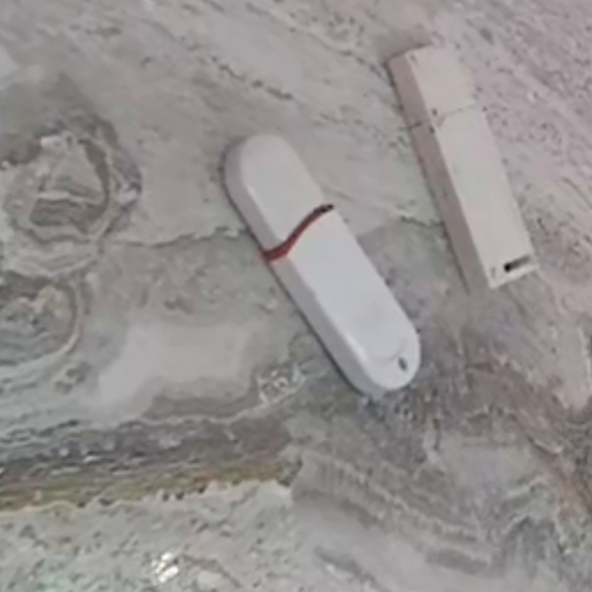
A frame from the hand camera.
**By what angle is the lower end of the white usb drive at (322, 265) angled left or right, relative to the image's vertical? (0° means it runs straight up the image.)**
33 degrees right

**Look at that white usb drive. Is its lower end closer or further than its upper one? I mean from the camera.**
Further

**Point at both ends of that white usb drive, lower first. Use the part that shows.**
(401, 387) and (242, 141)

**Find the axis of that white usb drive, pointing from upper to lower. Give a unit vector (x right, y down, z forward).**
x=0.55, y=0.82, z=0.17

